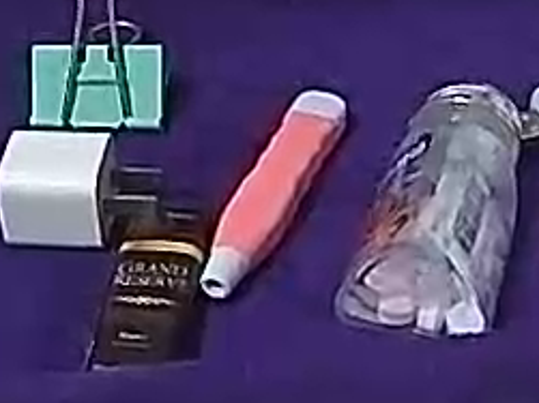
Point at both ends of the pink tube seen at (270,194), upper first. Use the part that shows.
(332,91) and (207,297)

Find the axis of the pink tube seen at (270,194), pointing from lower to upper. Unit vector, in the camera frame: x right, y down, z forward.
[0.37, -0.62, 0.69]

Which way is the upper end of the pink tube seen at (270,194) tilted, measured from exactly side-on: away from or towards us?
away

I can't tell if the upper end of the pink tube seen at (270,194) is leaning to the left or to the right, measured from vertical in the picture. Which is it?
right

